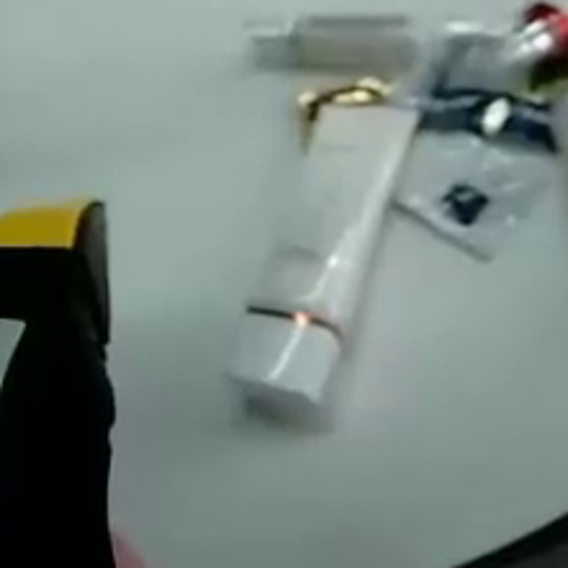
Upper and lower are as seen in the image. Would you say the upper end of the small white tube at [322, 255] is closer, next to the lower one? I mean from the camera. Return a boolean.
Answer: False
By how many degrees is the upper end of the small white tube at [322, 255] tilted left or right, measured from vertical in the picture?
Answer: 18 degrees right
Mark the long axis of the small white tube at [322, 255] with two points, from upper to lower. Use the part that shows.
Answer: [372, 97] and [273, 409]
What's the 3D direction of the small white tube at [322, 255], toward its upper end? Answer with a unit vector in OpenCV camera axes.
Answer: [0.30, -0.81, 0.51]
